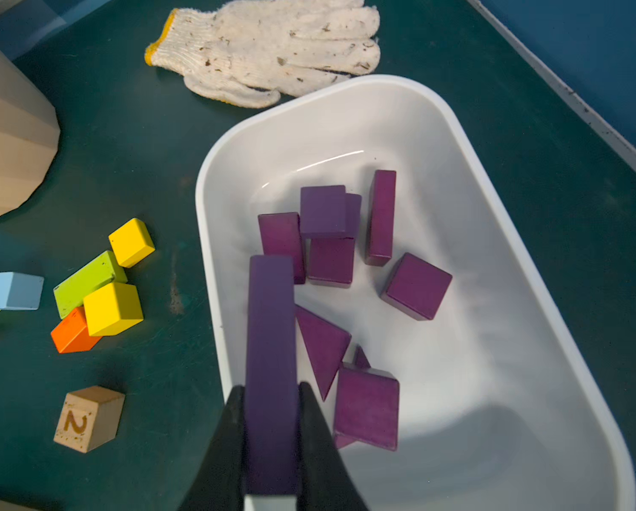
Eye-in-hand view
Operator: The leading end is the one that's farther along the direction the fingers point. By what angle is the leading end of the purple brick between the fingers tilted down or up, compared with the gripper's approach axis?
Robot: 40 degrees up.
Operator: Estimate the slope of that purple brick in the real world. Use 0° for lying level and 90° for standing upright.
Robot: 6 degrees.
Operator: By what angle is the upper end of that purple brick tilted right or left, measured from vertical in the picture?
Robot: 0 degrees.
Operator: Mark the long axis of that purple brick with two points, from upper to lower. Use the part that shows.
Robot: (271,255) and (272,495)
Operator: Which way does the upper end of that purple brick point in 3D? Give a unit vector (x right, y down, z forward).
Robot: [-0.06, -0.94, 0.35]
